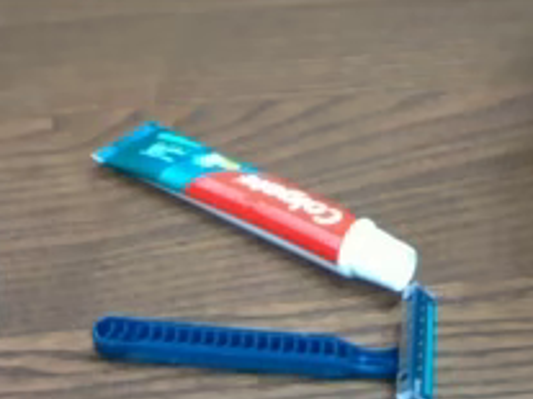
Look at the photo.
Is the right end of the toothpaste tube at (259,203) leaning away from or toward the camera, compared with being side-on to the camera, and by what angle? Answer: 34 deg toward
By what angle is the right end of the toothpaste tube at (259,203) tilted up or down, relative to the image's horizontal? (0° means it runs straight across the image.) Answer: 25 deg down
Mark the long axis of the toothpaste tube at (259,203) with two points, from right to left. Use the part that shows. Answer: (413,274) and (105,131)
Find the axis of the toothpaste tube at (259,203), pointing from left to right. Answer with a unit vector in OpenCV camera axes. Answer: (0.77, 0.35, -0.53)
